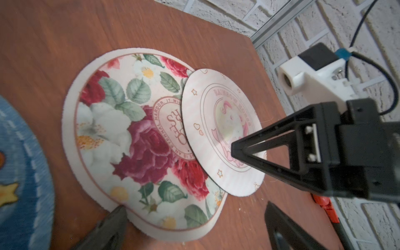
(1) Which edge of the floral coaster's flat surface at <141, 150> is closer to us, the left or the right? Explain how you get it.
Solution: Normal (right, down, forward): (0.62, -0.34, -0.70)
Result: left
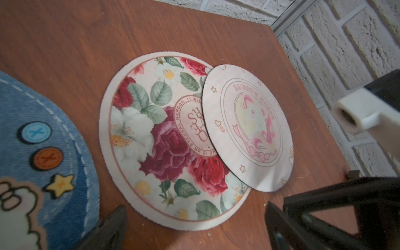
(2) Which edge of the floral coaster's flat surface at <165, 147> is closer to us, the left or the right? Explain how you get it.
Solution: Normal (right, down, forward): (0.50, -0.36, -0.79)
Result: left
